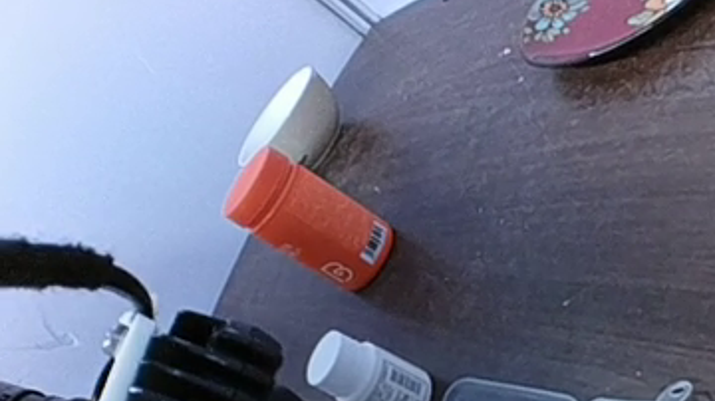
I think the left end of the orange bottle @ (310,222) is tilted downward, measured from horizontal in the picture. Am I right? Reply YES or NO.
NO
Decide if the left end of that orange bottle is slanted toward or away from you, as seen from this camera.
toward
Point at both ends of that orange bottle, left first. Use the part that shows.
(240,173) and (379,271)
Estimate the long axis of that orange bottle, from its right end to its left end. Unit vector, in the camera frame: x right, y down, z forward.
x=-0.75, y=-0.57, z=-0.34
